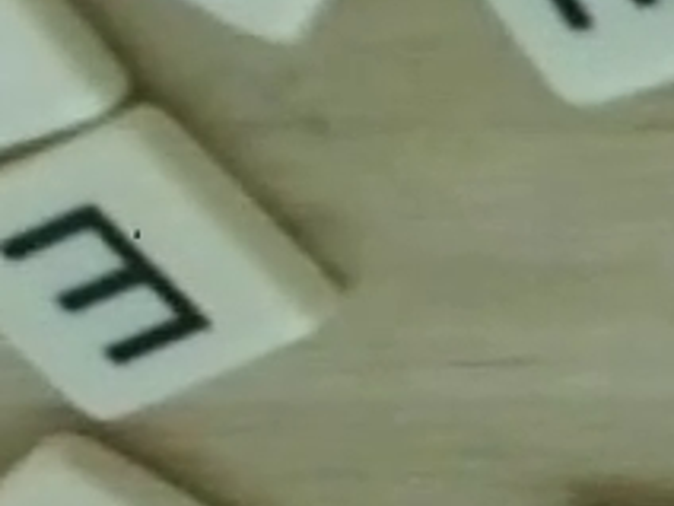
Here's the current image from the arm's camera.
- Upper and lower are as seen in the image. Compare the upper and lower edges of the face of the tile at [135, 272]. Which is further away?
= Lower.
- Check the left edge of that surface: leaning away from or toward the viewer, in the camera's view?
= Away.
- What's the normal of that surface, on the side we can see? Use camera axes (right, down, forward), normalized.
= [-0.43, 0.51, -0.74]
